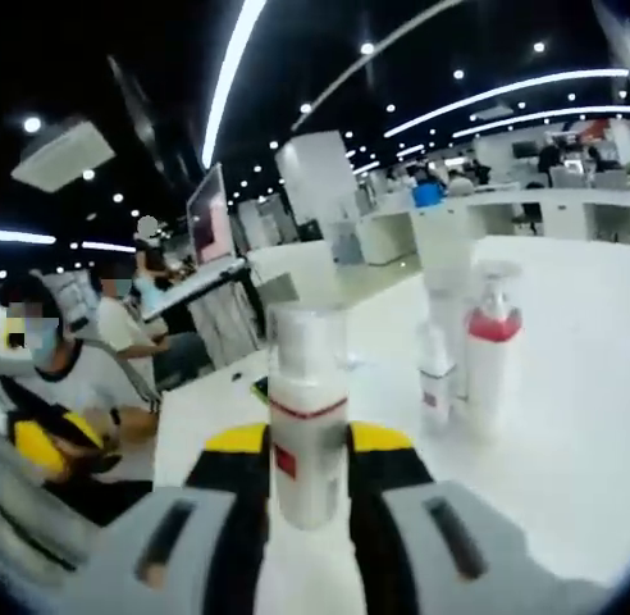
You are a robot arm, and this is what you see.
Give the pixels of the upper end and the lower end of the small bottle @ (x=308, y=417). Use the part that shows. (x=309, y=303) and (x=307, y=528)
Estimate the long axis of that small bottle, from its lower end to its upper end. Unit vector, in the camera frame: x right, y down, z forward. x=0.01, y=-1.00, z=-0.09
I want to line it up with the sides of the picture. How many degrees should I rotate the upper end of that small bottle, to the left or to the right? 0°
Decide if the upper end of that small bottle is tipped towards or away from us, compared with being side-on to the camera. Towards
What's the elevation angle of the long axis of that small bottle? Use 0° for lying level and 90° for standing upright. 67°
